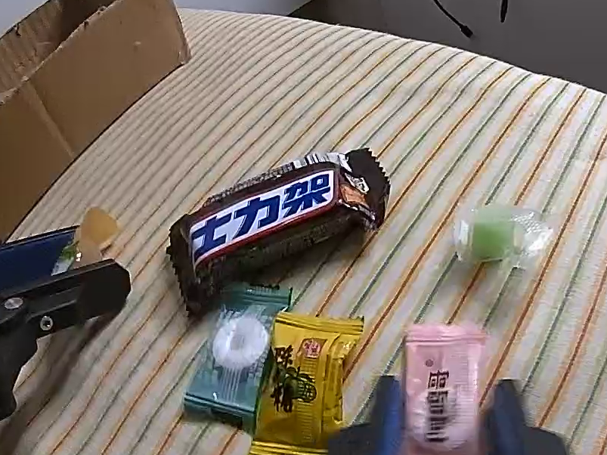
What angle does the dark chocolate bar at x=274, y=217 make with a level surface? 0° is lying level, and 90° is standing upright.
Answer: 2 degrees.
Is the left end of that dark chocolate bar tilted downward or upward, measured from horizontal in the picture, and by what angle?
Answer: 25 degrees downward.
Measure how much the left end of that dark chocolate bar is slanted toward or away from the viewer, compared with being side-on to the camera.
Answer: 1 degree toward the viewer.
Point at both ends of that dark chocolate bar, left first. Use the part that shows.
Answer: x=167, y=270 and x=383, y=170
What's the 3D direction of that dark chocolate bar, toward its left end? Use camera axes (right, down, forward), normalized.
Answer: x=-0.91, y=0.41, z=-0.06
